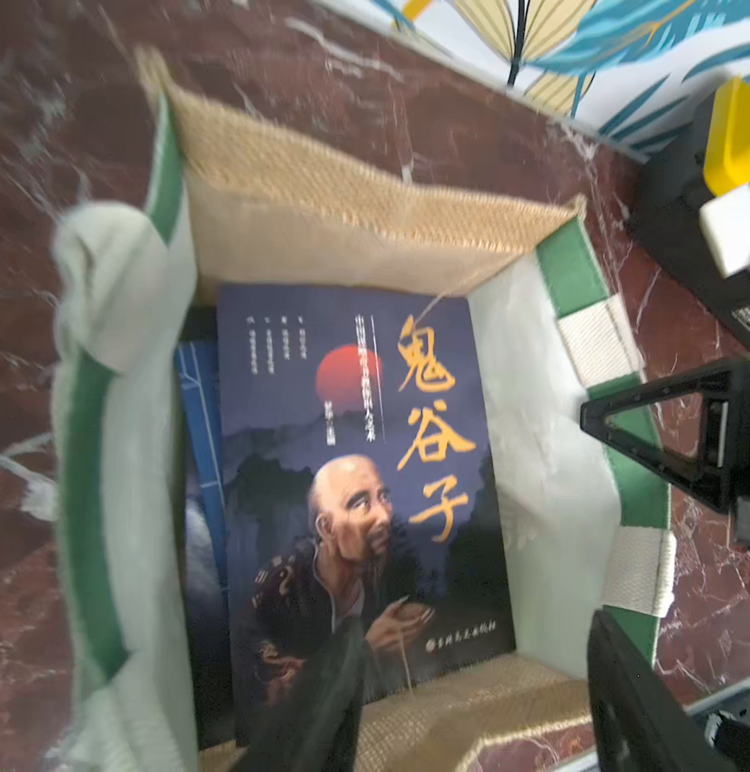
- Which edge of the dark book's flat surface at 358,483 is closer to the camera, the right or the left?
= left
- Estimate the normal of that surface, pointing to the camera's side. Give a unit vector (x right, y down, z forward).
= x=0.20, y=-0.17, z=-0.97
